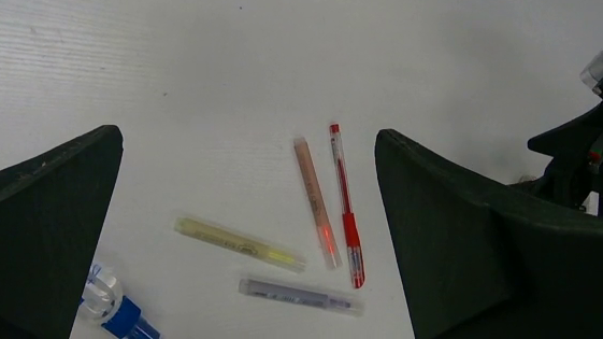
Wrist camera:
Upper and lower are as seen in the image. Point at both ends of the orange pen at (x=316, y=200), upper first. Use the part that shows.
(x=298, y=138) and (x=334, y=268)
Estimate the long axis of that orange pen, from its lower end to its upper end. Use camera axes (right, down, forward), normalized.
x=-0.26, y=-0.96, z=-0.14
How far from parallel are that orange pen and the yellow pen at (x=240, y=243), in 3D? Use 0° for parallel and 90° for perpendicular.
54 degrees
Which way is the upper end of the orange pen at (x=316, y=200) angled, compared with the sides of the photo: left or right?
left
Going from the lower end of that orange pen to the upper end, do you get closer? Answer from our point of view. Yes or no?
yes
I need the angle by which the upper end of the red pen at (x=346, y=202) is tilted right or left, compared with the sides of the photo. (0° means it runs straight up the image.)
10 degrees left
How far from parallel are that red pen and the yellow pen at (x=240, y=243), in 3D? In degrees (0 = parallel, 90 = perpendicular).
64 degrees
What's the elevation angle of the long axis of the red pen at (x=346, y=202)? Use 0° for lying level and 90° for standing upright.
1 degree
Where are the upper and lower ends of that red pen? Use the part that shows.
(x=333, y=124) and (x=360, y=287)
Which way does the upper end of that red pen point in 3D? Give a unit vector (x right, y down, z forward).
x=-0.14, y=-0.99, z=0.00
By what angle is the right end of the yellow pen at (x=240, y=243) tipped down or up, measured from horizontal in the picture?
18 degrees down
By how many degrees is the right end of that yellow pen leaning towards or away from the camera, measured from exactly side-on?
25 degrees away from the camera
